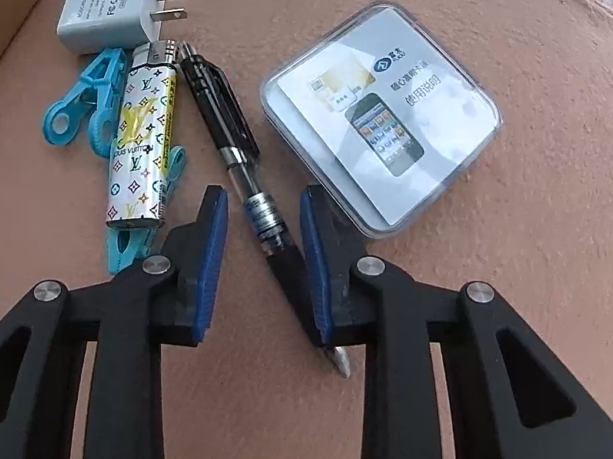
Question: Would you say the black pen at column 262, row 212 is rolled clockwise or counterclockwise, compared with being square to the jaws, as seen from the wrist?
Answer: Counterclockwise

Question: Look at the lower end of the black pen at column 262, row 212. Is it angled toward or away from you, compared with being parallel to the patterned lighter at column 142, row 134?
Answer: Away from me

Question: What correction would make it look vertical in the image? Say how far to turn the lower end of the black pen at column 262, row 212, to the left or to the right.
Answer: Turn it to the left by 23°

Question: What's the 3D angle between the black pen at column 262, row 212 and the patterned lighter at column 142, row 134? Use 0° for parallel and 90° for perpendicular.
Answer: 24°

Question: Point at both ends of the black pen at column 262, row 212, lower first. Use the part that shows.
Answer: column 337, row 382 and column 193, row 37

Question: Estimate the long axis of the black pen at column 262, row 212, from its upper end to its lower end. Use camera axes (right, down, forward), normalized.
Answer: x=0.39, y=0.92, z=0.04

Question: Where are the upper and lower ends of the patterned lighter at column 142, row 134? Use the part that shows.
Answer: column 158, row 37 and column 133, row 231

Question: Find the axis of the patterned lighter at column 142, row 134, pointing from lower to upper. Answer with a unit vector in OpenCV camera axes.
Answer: x=-0.11, y=-0.96, z=0.25

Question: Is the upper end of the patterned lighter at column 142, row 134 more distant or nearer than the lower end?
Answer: More distant

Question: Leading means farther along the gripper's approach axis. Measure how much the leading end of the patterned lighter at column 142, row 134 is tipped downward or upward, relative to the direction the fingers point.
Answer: Upward by 40°

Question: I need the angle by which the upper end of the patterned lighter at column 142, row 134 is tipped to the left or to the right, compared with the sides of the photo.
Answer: To the right by 7°

